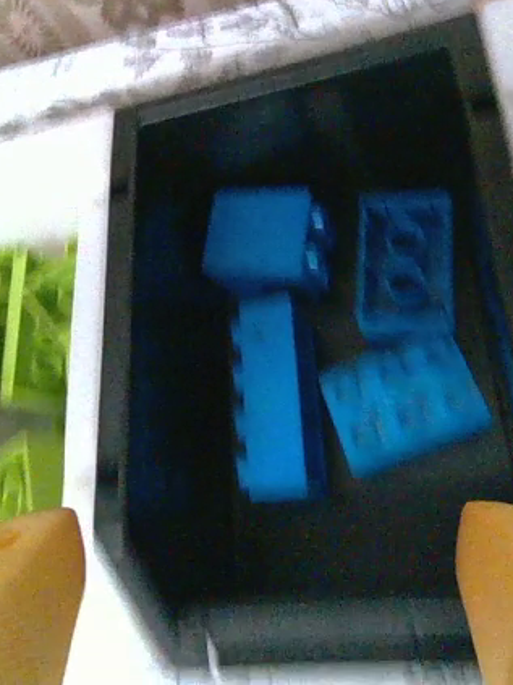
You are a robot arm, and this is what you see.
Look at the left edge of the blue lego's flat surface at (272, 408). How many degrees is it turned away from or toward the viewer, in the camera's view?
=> 17 deg away from the viewer
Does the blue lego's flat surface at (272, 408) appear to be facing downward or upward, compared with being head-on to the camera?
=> upward
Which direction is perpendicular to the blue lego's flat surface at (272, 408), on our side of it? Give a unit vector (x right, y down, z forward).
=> x=-0.31, y=-0.28, z=-0.91
